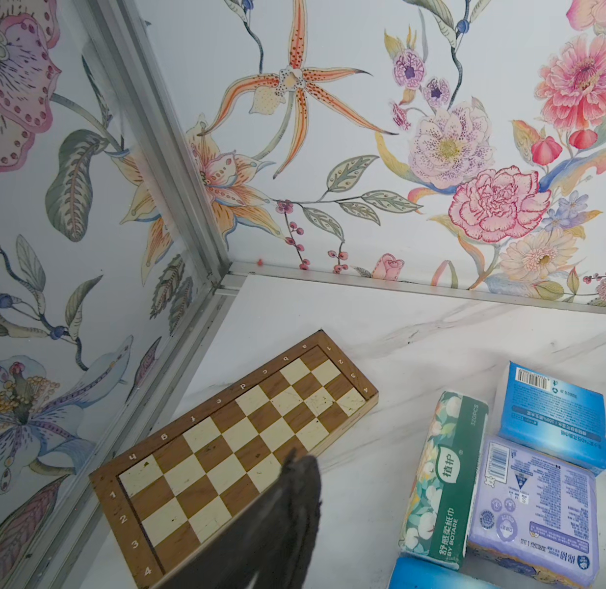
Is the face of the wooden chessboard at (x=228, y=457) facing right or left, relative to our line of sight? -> Left.
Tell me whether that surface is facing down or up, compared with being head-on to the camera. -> Up.
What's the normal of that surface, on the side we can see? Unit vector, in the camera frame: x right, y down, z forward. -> [-0.12, -0.67, -0.74]
